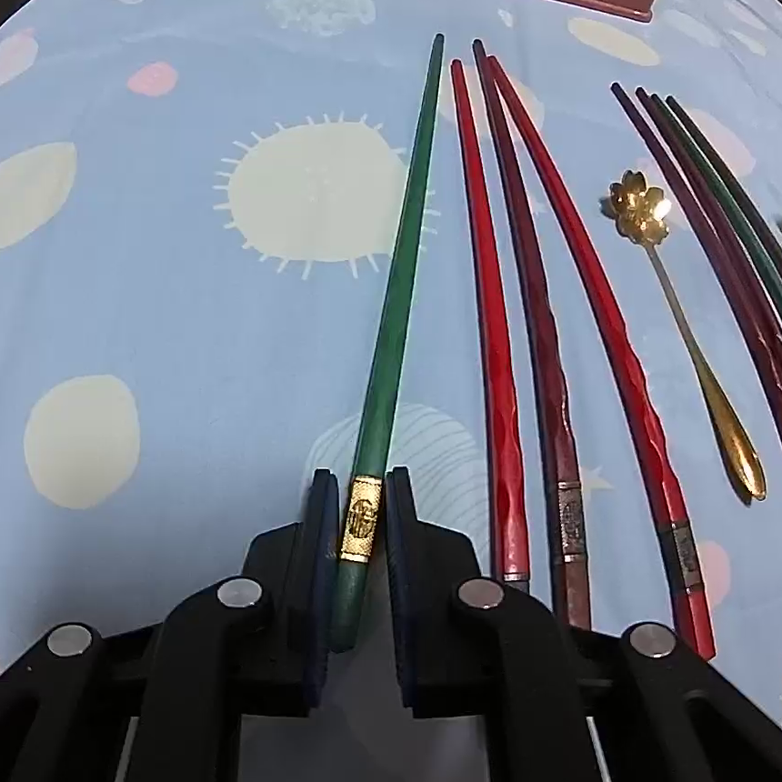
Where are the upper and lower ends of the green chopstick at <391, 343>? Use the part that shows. <439, 34> and <336, 650>
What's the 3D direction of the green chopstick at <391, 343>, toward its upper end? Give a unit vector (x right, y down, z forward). (0.14, -0.89, 0.44)
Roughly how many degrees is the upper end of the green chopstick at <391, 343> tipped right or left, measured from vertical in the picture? 9 degrees right.
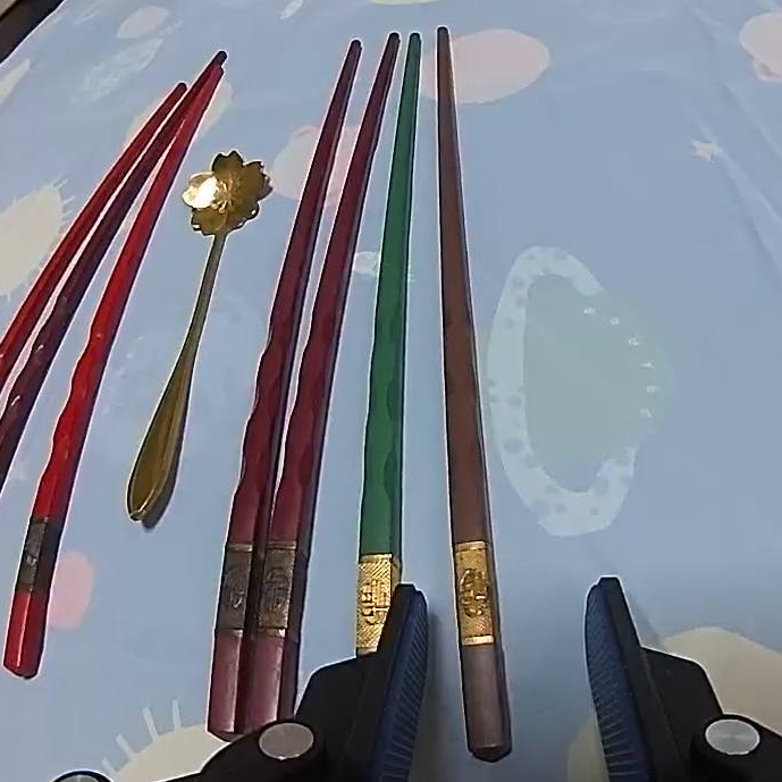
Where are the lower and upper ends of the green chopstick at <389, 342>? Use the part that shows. <378, 652> and <416, 34>
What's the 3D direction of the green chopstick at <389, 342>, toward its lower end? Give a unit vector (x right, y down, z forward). (-0.04, 0.84, -0.54)
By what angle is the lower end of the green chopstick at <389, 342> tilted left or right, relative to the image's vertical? 3 degrees left.
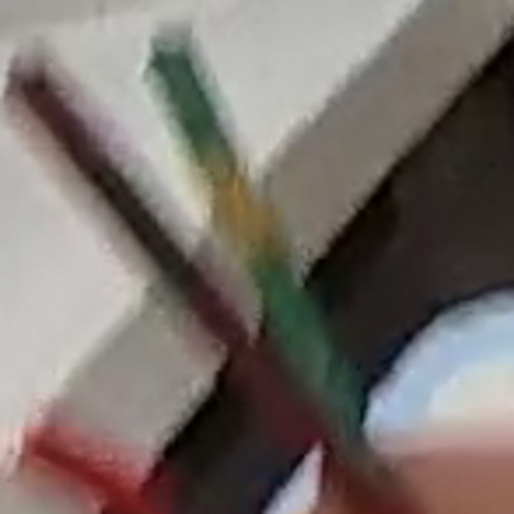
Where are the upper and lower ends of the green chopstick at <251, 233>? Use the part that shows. <158, 35> and <350, 429>
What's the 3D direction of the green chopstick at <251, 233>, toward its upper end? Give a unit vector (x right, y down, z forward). (-0.45, -0.87, 0.19)
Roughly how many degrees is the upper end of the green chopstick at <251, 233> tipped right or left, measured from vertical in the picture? 26 degrees left.
